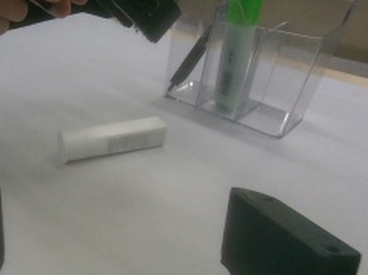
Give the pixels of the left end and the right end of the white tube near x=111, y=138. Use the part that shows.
x=59, y=147 and x=166, y=129
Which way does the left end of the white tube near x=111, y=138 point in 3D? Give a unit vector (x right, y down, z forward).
[-0.82, 0.14, -0.56]
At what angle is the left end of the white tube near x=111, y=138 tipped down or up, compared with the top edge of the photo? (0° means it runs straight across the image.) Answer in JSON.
{"direction": "down", "degrees": 10}
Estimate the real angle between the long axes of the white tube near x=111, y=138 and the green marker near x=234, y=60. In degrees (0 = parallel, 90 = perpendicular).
86°
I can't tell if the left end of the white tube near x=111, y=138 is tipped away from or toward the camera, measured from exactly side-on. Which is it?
Toward
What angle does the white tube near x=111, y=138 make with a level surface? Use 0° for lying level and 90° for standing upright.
2°
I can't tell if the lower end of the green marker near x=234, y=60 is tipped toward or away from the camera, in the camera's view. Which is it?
Away
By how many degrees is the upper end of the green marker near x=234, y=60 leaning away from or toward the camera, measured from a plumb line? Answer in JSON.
{"direction": "toward", "degrees": 1}
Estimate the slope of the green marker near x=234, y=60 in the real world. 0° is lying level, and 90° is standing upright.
88°
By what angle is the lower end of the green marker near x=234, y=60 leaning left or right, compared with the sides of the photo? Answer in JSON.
{"direction": "left", "degrees": 13}
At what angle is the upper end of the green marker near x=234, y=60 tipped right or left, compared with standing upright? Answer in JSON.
{"direction": "left", "degrees": 2}
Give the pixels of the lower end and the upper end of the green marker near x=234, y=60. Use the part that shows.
x=222, y=113 and x=248, y=0
